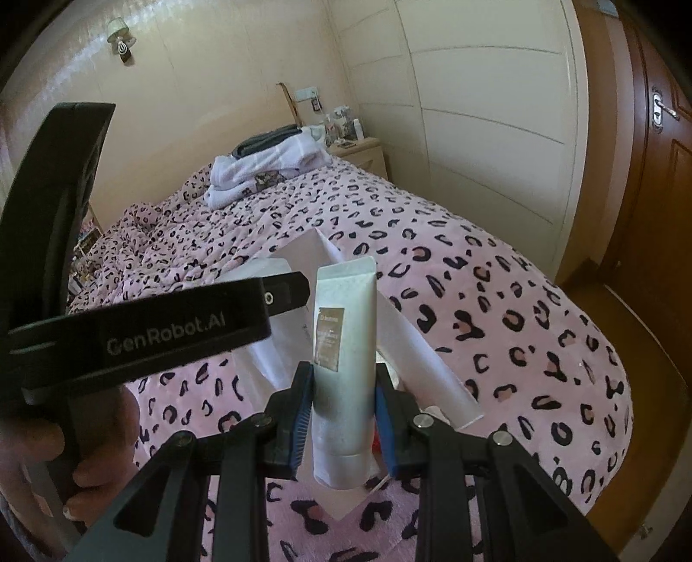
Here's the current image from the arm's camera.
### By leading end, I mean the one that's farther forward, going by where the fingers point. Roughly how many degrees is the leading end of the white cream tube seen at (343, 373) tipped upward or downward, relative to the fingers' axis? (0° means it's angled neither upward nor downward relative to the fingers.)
Up by 73°

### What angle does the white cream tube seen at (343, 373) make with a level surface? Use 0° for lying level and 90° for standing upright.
36°

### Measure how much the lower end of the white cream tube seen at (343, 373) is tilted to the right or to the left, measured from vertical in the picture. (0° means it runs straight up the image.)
Left by 1°

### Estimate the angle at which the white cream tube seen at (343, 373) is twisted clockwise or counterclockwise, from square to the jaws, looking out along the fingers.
CW by 1°

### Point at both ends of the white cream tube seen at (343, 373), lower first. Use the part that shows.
(341, 489) and (345, 255)

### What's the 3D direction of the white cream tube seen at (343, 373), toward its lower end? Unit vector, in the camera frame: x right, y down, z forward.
[-0.01, 1.00, -0.09]

